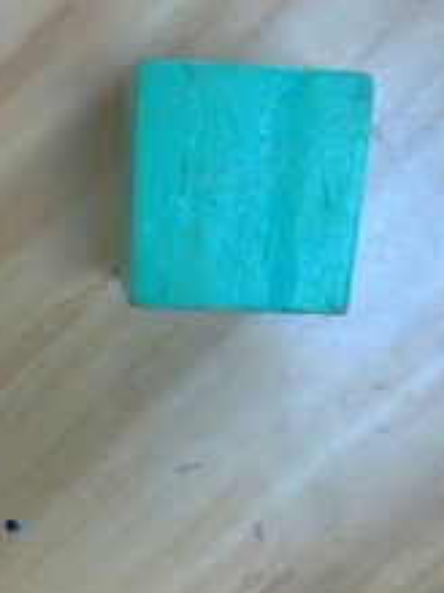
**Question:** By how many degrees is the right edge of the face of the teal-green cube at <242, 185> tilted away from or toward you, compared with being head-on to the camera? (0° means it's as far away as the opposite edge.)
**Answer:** Away by 9 deg.

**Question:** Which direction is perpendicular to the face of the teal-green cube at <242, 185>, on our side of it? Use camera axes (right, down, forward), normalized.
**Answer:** [0.13, 0.14, -0.98]

